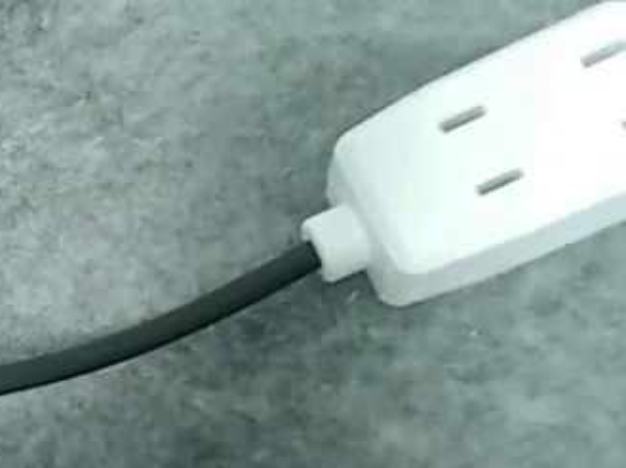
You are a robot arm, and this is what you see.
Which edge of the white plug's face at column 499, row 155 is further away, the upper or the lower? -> the upper edge
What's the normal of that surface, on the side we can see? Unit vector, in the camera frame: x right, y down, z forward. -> [0.05, -0.31, -0.95]
